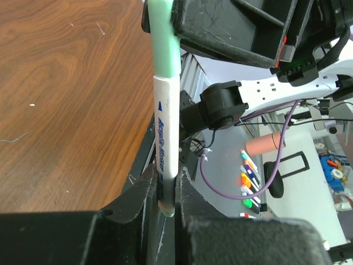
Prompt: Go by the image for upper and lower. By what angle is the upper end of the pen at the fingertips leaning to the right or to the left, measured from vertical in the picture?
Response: 1 degree left.

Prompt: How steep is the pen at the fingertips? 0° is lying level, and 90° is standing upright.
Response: 34 degrees.

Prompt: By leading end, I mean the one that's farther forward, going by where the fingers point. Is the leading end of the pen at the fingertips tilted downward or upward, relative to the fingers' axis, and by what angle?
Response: 72 degrees up.

